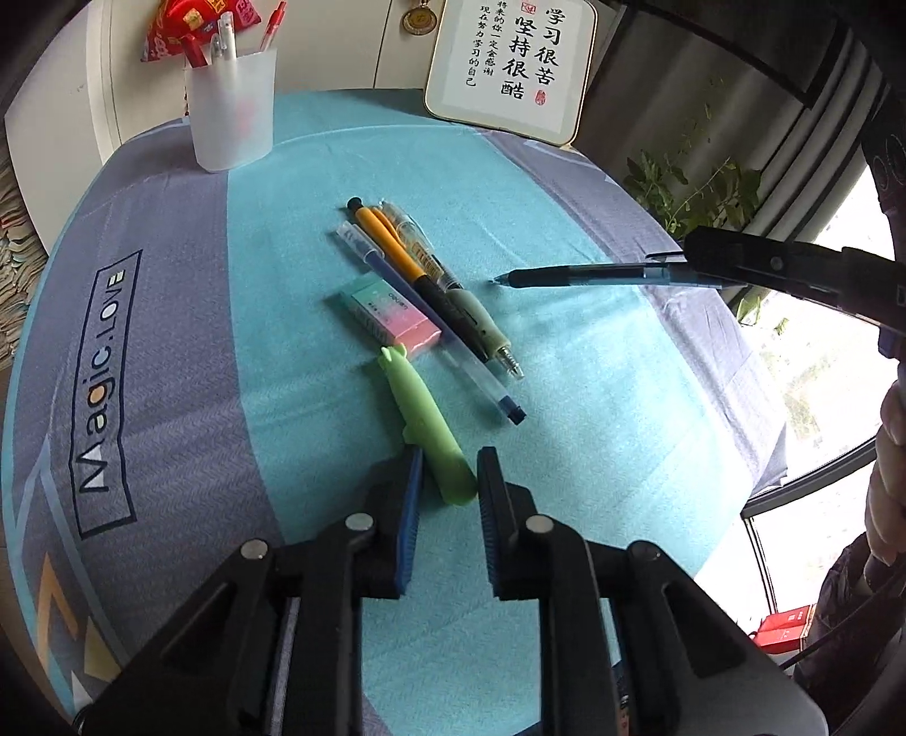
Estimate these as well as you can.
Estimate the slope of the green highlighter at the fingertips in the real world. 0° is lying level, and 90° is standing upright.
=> 1 degree
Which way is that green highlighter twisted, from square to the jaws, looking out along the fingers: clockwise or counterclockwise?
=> counterclockwise
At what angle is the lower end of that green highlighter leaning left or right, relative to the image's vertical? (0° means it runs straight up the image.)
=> 26 degrees right
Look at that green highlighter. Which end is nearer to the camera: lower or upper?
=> the lower end
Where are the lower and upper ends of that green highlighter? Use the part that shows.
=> [466, 503] and [388, 344]
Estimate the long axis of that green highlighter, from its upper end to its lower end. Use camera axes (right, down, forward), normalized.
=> (0.44, 0.83, -0.35)
